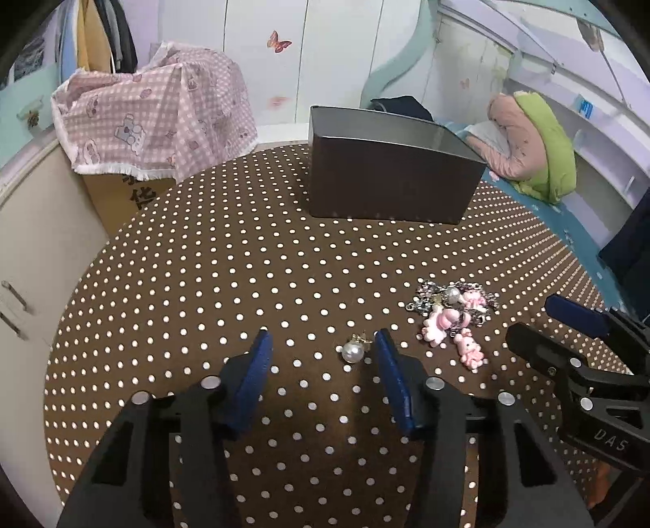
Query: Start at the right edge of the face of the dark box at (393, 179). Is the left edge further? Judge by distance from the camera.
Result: No.
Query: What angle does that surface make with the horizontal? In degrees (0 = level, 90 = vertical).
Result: 89°.
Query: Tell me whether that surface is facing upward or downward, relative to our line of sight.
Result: Down.
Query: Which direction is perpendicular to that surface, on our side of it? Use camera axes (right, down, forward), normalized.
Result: x=0.08, y=0.76, z=-0.64
